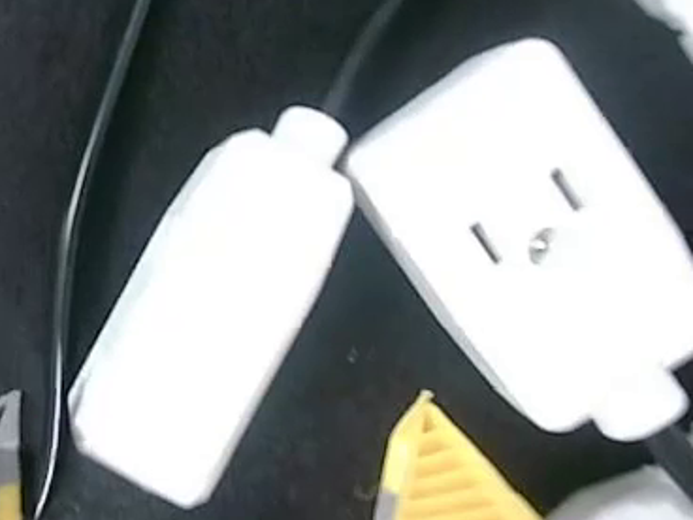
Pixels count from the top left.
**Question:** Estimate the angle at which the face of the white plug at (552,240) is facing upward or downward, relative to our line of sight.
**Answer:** Downward by 5°

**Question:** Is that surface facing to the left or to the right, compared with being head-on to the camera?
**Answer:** To the right

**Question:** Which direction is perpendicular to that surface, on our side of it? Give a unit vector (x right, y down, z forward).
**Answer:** (0.20, 0.10, -0.97)

